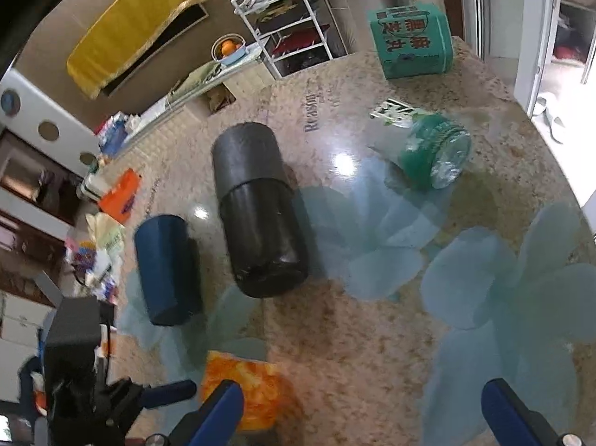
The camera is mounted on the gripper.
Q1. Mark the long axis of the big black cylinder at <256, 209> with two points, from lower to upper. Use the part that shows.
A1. <273, 296> and <244, 122>

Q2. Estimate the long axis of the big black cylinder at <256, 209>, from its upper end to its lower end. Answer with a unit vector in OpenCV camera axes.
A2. x=0.22, y=0.85, z=-0.48

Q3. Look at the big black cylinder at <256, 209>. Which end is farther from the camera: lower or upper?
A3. the upper end

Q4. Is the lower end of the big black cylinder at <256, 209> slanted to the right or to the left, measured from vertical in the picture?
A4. to the right

